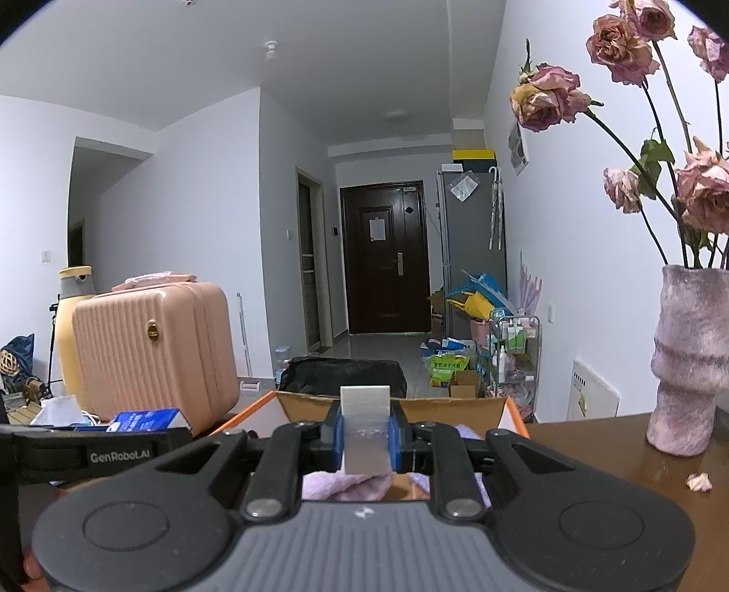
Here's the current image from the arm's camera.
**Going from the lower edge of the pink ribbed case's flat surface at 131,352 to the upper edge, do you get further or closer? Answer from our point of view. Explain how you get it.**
Normal (right, down, forward): (-0.18, 0.09, -0.98)
Result: closer

